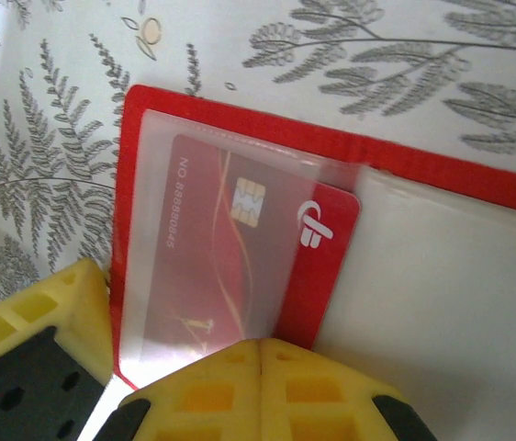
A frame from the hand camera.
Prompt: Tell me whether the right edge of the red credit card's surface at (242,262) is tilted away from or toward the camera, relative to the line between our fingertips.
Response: toward

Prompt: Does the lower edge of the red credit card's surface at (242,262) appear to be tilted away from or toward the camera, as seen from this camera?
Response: away

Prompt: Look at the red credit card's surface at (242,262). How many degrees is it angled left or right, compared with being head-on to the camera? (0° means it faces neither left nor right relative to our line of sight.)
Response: 36 degrees left

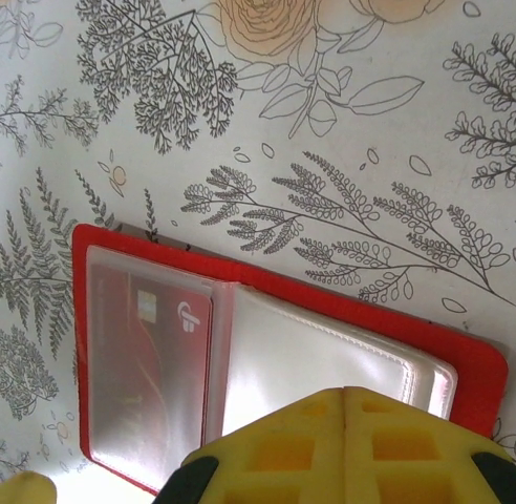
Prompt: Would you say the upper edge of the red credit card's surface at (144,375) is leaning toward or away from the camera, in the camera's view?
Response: toward

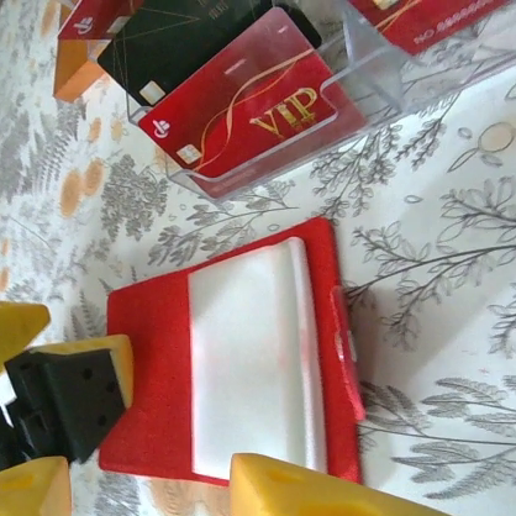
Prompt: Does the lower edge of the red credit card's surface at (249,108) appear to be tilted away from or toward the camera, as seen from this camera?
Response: away

